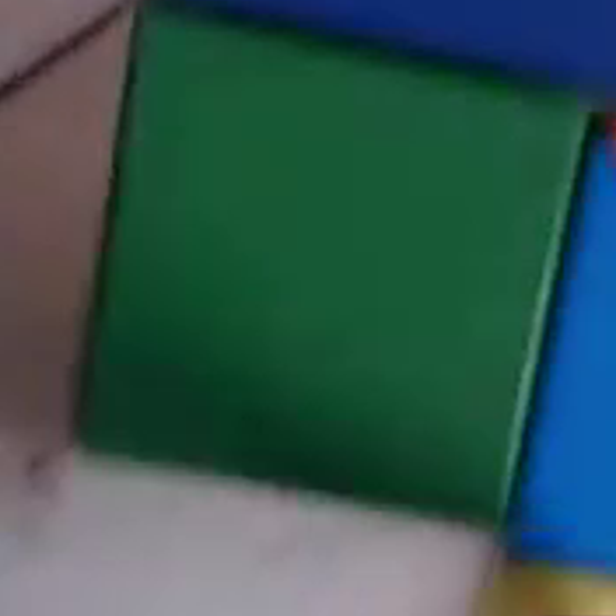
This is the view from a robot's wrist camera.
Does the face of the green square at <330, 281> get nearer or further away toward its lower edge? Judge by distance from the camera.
further away

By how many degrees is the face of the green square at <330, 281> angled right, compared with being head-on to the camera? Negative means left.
-1

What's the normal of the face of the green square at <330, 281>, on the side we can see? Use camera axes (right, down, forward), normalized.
(-0.03, 0.16, -0.99)

